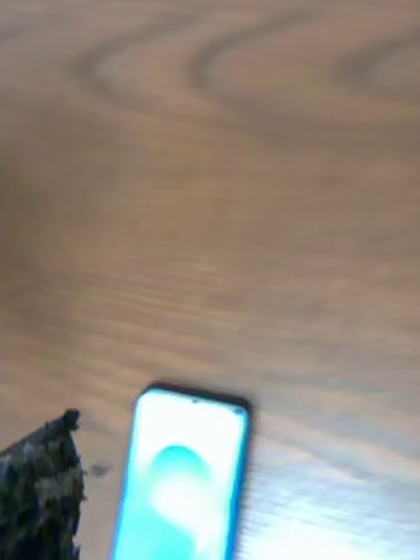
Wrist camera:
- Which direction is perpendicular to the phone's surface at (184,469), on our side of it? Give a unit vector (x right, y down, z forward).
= [-0.48, -0.09, -0.87]
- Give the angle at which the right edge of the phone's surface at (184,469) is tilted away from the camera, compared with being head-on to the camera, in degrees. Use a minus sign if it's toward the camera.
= -31
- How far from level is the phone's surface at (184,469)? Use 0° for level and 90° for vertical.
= 3 deg
